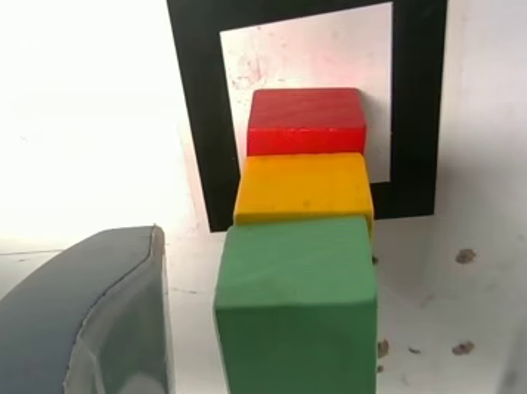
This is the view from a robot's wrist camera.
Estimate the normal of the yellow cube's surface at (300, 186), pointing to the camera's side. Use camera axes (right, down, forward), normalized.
[-0.05, -0.89, -0.46]
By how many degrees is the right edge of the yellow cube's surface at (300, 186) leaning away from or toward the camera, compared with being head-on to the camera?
2° toward the camera.
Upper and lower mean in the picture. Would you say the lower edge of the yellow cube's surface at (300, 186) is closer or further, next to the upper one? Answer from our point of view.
Closer.
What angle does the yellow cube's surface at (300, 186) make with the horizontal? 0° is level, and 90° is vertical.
89°.
